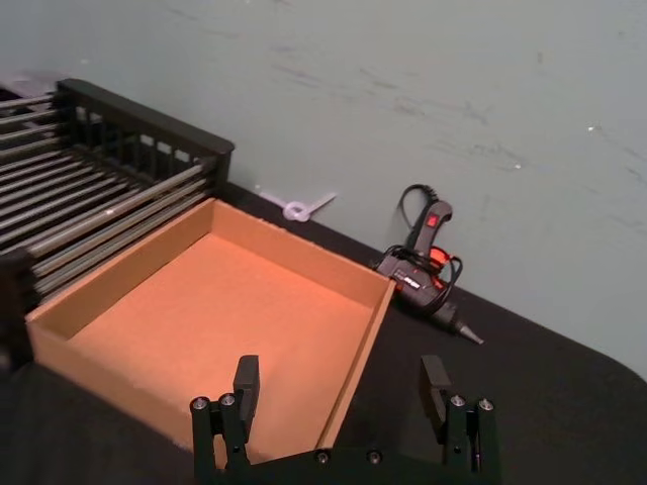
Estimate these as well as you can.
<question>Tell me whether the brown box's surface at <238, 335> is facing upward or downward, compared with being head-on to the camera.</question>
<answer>up</answer>
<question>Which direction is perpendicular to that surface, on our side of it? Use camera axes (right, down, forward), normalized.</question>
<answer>(0.25, -0.80, -0.55)</answer>
